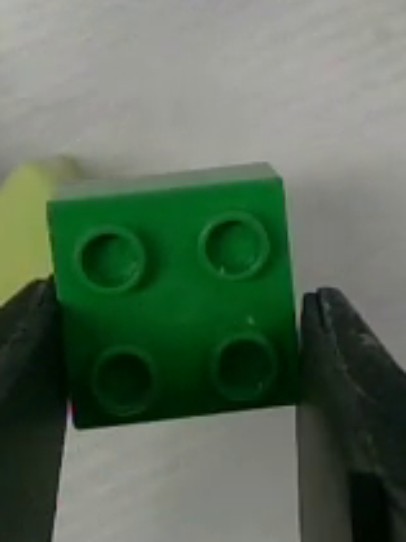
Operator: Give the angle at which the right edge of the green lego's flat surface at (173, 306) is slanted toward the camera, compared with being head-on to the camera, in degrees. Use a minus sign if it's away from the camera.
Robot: -1
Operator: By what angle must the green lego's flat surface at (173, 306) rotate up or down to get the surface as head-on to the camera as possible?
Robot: Turn it up by 12 degrees
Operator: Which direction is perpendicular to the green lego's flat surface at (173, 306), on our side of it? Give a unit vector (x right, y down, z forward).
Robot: (0.05, 0.18, -0.98)
